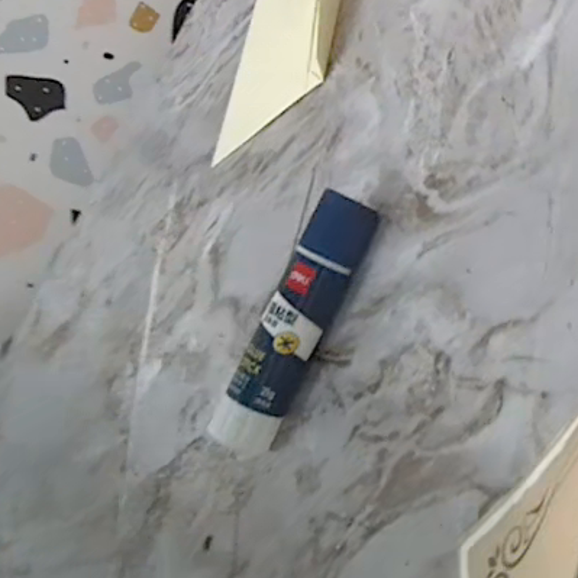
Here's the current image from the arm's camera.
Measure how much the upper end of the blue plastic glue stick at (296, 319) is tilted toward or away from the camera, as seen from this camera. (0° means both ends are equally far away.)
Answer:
toward the camera by 6°
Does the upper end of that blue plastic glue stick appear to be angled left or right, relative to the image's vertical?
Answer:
right
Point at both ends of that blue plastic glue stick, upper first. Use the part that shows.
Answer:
(355, 201) and (232, 450)
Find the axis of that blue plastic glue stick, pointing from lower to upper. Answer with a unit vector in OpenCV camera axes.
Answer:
[0.44, -0.90, -0.08]
